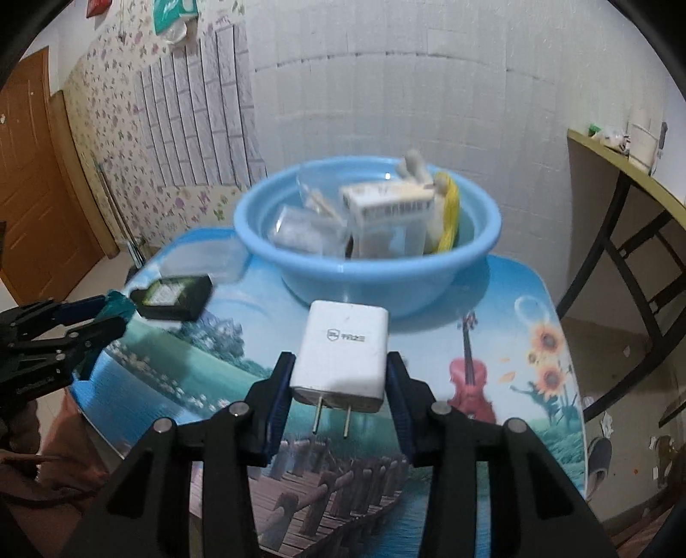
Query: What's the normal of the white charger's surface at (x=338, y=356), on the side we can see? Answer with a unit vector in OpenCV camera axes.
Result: x=0.01, y=-0.71, z=-0.70
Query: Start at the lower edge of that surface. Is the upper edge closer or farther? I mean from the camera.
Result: farther
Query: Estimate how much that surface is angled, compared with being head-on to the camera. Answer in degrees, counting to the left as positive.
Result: 0
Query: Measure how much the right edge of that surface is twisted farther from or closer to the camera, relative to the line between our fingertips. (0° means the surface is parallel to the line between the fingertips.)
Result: 0 deg
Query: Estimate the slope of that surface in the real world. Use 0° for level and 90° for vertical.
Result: 6 deg
